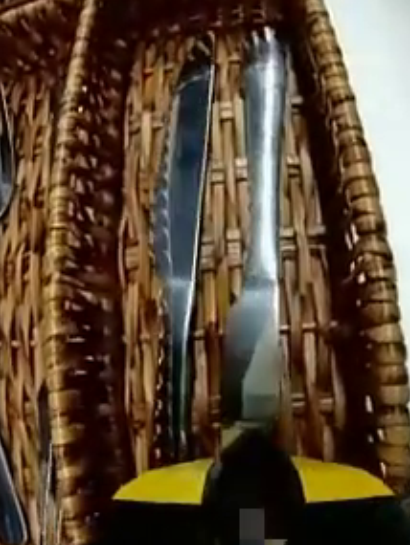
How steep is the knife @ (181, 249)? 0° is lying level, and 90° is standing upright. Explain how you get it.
Ends: lower (177, 460); upper (197, 40)
Axis, upper to lower (right, down, forward): (-0.03, 0.98, -0.21)
Up: (-0.14, -0.22, -0.97)
Result: 0°.

